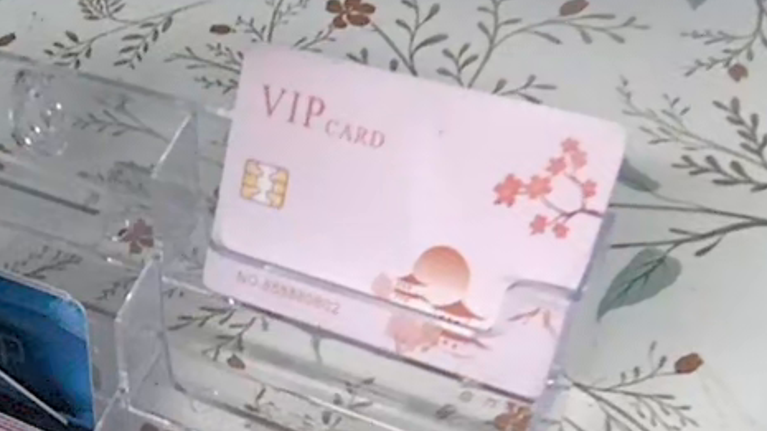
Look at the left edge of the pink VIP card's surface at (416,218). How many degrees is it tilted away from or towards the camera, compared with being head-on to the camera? away from the camera by 18 degrees
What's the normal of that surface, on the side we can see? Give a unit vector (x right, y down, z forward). [-0.34, 0.06, -0.94]
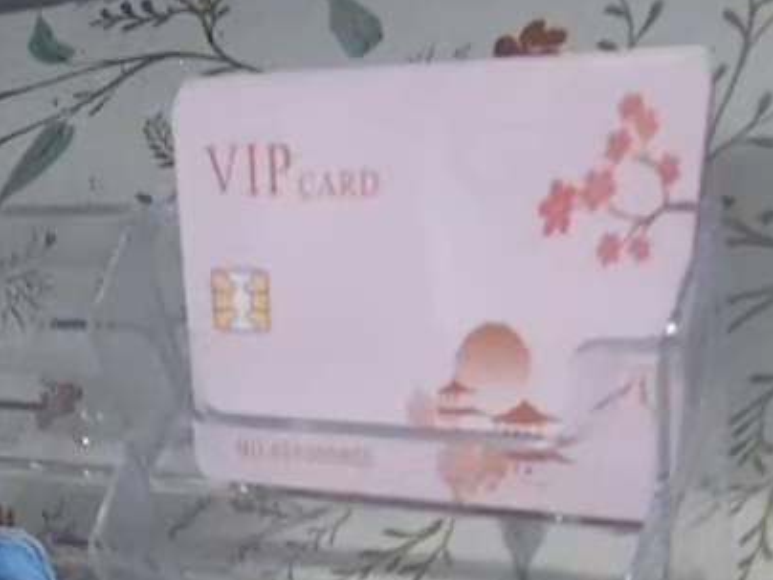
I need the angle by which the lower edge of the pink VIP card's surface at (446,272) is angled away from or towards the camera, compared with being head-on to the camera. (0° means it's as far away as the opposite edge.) away from the camera by 5 degrees
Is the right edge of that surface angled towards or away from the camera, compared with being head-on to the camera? towards the camera
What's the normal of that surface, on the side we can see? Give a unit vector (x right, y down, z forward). [-0.44, 0.10, -0.89]
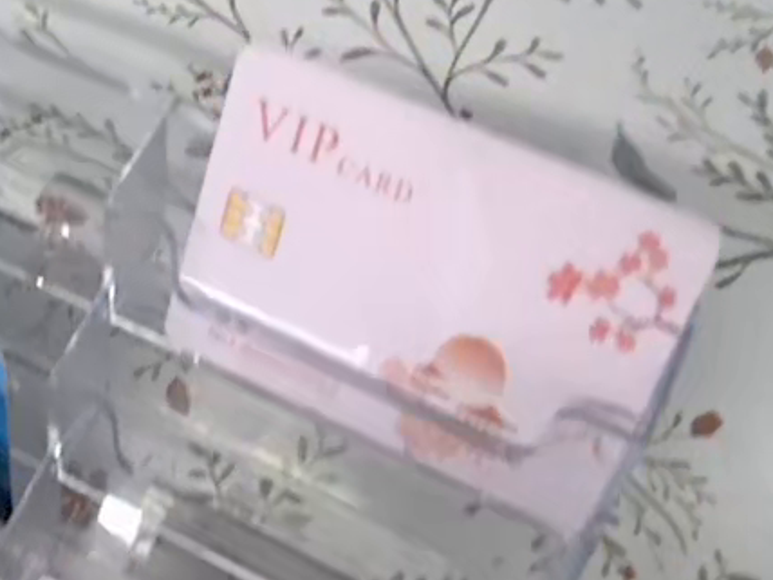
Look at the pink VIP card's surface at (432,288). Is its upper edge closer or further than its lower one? closer
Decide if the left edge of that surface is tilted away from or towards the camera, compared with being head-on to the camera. away from the camera
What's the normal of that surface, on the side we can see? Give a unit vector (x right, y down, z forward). [-0.26, 0.20, -0.94]
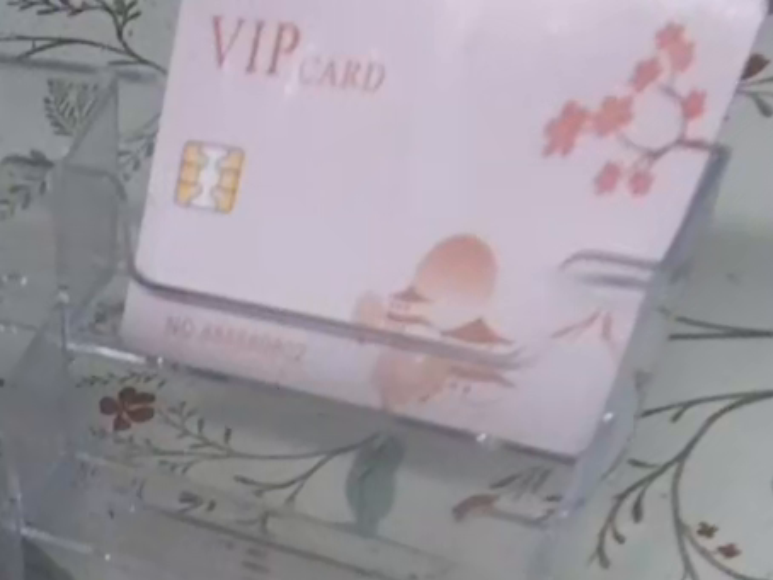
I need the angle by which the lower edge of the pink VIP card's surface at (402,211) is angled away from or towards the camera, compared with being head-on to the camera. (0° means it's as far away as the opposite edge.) towards the camera by 5 degrees
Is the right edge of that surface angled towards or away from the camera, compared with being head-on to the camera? towards the camera
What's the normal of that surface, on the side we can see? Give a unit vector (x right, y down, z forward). [-0.27, -0.05, -0.96]
